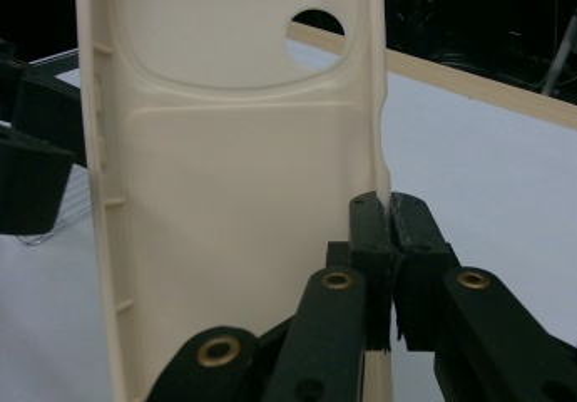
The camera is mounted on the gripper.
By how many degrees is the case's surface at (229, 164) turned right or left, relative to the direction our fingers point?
0°

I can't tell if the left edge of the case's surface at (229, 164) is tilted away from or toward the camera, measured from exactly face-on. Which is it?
Away

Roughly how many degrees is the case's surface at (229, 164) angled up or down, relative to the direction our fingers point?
Up by 13°

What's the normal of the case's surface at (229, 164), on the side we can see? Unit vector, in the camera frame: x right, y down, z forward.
(-0.18, 0.08, -0.98)

